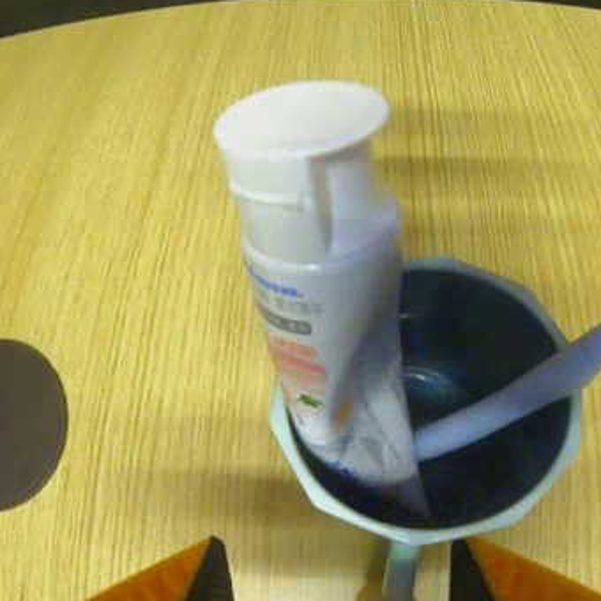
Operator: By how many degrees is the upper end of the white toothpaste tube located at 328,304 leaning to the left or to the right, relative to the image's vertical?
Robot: Left by 8°
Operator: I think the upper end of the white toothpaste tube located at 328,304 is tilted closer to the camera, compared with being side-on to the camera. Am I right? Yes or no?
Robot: Yes
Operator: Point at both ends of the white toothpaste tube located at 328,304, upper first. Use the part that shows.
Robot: 296,83 and 361,525
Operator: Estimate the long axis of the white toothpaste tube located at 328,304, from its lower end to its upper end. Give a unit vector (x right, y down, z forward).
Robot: x=-0.13, y=-0.78, z=-0.61
